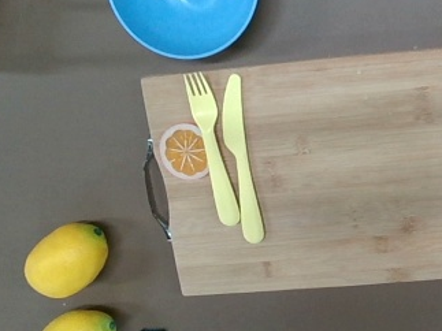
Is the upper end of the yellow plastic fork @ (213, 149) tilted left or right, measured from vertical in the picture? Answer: left
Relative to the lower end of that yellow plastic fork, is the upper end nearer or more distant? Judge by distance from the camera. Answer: nearer
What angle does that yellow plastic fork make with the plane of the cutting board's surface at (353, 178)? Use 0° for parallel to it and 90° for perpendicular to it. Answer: 1 degree
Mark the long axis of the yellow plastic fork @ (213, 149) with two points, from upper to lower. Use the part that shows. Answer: (195, 72) and (230, 226)
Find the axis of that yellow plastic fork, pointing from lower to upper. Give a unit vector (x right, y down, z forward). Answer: [-0.22, -0.95, -0.21]
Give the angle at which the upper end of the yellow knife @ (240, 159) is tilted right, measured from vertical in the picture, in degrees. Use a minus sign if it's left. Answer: -11
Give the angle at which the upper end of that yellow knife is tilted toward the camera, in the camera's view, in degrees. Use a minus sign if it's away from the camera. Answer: 13
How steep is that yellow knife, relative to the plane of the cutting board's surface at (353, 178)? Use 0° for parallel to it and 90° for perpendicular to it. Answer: 1 degree
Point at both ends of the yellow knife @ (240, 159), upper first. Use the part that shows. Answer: (225, 75) and (256, 242)
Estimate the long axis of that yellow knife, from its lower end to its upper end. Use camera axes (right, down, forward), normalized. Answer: [-0.19, -0.96, -0.22]
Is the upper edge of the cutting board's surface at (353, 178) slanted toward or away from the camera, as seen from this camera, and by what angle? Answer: toward by 18 degrees
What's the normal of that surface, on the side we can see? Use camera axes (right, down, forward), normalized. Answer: [-0.28, 0.28, -0.92]
